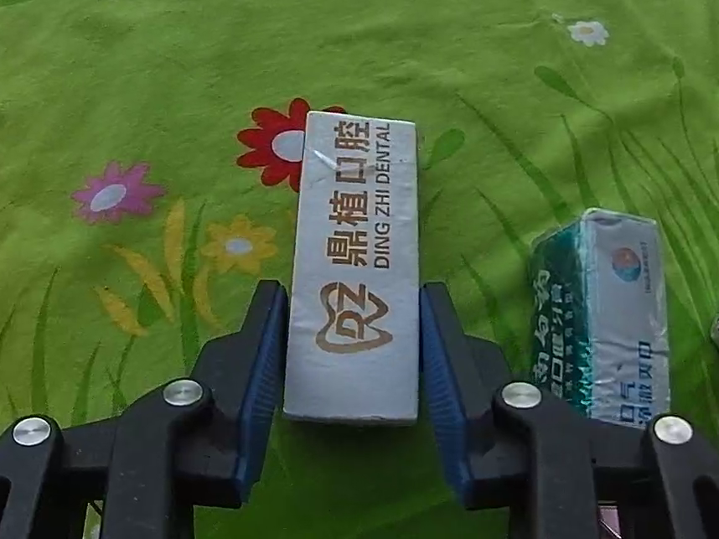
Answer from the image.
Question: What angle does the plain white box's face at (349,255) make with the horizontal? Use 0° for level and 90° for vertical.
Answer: 2 deg

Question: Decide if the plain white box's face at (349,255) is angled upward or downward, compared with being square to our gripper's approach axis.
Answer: up

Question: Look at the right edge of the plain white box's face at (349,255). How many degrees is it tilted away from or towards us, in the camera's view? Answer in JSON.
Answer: {"direction": "away", "degrees": 4}

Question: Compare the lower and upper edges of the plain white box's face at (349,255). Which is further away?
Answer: the upper edge

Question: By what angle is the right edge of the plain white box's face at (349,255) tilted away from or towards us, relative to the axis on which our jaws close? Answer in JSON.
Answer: {"direction": "away", "degrees": 3}

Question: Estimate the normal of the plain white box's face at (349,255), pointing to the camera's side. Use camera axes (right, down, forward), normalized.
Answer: (0.09, -0.30, -0.95)

